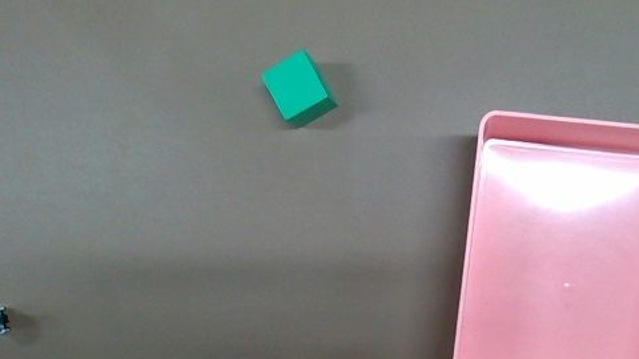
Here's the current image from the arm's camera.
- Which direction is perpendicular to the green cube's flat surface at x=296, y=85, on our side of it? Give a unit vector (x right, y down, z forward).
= [-0.25, -0.03, -0.97]
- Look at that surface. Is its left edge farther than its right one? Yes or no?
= Yes
